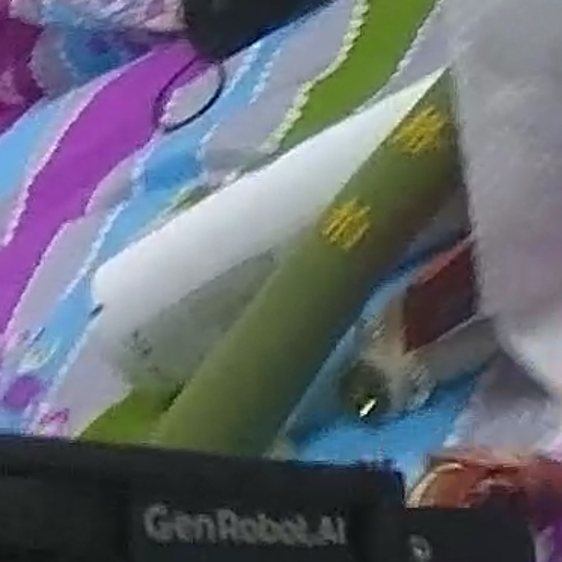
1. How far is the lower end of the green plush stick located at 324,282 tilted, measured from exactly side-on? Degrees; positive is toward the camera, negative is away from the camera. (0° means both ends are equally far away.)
-7
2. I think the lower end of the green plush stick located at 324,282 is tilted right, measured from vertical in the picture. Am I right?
no
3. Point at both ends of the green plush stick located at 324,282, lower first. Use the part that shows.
189,474 and 472,100
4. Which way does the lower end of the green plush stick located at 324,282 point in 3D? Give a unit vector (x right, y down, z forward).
[-0.62, 0.77, 0.14]
